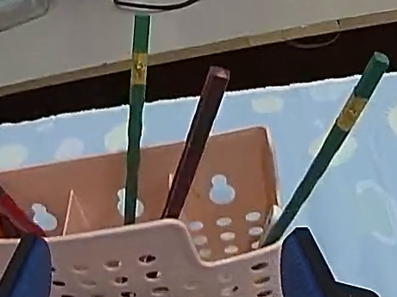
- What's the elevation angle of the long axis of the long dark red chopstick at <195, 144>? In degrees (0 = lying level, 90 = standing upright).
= 62 degrees
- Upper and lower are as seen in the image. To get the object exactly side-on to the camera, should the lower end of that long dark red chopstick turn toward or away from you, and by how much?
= Turn it 37 degrees toward me
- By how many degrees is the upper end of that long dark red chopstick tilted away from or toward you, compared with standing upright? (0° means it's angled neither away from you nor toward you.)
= 5 degrees toward me
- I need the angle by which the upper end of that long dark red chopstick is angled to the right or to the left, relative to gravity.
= 28 degrees to the right
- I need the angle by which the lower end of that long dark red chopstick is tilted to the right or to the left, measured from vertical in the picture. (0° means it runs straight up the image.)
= 19 degrees to the left
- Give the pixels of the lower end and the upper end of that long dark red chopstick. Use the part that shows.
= <168, 219> and <221, 68>
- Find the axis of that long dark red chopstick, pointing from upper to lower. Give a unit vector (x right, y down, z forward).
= x=-0.27, y=0.75, z=0.60
